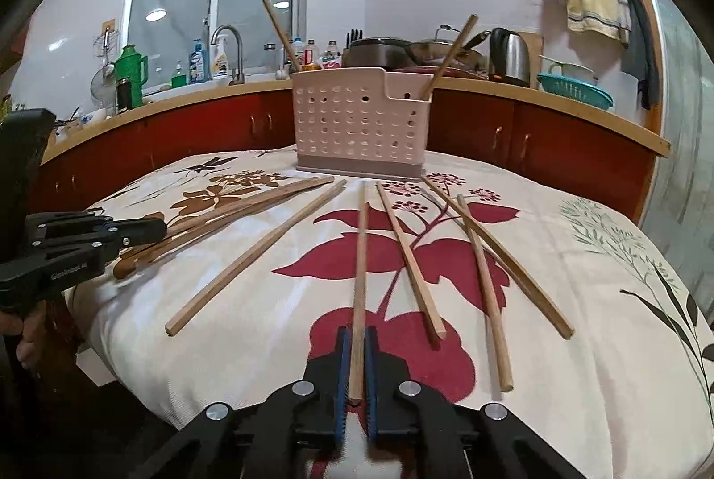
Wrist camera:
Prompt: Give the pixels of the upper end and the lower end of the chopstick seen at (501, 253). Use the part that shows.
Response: (422, 176) and (570, 337)

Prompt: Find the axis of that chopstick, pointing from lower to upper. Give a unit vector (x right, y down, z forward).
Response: [-0.15, -0.50, 0.85]

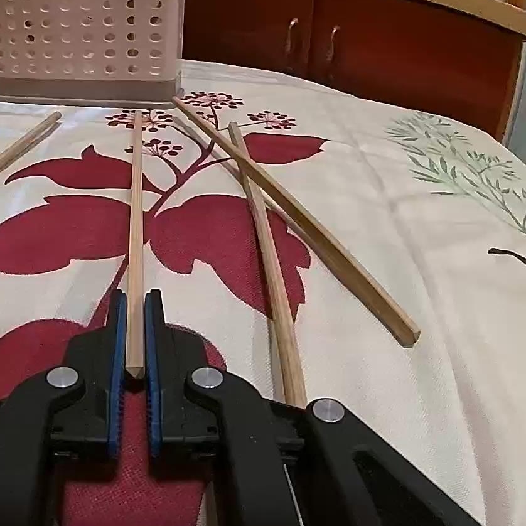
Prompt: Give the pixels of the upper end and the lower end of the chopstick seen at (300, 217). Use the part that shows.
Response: (174, 99) and (413, 343)

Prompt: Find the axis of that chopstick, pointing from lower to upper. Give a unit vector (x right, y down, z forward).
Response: [-0.49, -0.64, 0.60]

